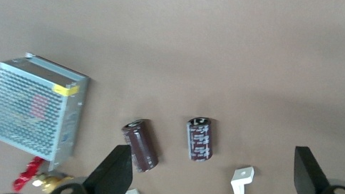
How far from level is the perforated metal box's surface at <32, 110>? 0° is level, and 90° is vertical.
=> 1°
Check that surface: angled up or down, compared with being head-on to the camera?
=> Down
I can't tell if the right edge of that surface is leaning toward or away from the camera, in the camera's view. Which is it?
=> Toward
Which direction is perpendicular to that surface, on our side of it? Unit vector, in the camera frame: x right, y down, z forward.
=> (-0.37, 0.32, -0.87)
